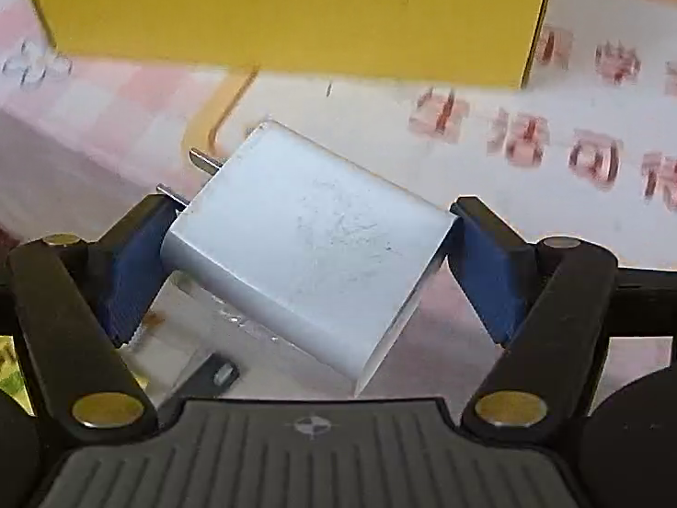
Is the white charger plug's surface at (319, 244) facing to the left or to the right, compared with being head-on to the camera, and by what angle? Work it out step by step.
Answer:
Normal (right, down, forward): x=0.03, y=-0.46, z=-0.89
Result: 0 degrees
